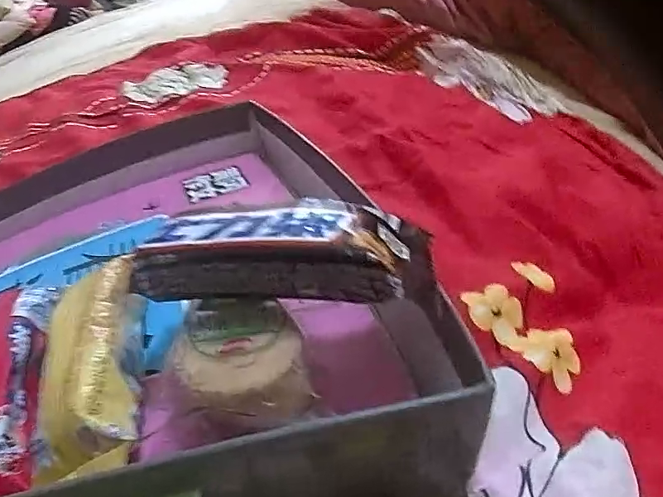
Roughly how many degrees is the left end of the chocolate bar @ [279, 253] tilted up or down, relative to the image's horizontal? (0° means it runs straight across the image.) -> 2° down
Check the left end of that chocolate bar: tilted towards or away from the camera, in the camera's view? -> Away
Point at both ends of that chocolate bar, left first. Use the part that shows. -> [128, 268] and [430, 256]
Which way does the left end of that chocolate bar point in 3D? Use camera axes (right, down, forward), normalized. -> (-0.99, 0.08, 0.07)
